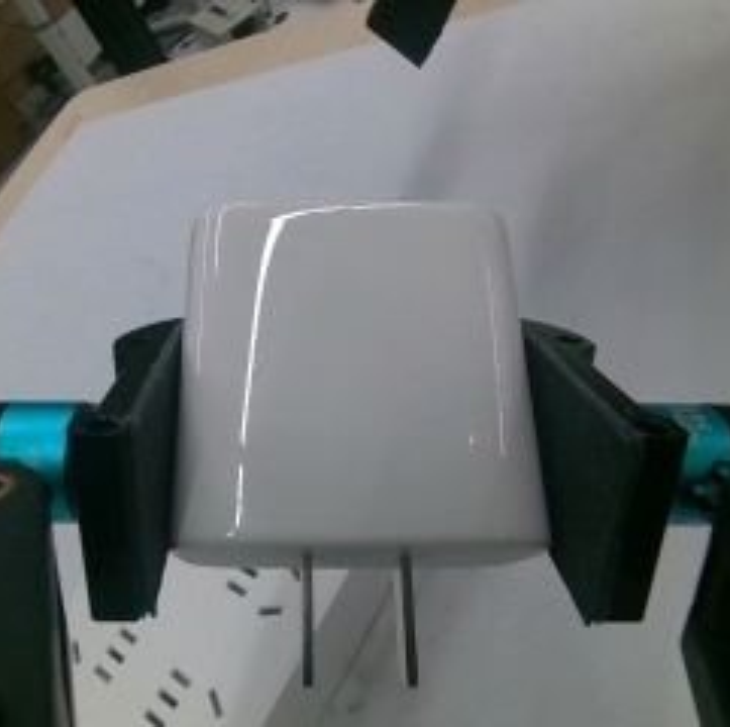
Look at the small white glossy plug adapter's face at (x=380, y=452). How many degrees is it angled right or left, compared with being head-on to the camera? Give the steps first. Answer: Normal (right, down, forward): x=-0.08, y=-0.20, z=-0.98
Result: Left by 3°
